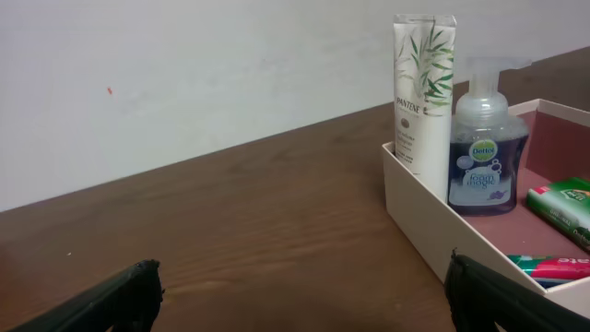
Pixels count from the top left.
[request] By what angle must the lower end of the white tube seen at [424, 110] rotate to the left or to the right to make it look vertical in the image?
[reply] Turn it 1° to the left.
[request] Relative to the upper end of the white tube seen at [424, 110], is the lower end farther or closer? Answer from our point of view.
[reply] Farther.
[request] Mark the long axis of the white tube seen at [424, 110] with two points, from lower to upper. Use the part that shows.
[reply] [425, 201] and [422, 10]
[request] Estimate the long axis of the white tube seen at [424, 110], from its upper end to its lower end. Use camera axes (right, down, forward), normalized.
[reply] (0.19, 0.89, 0.40)
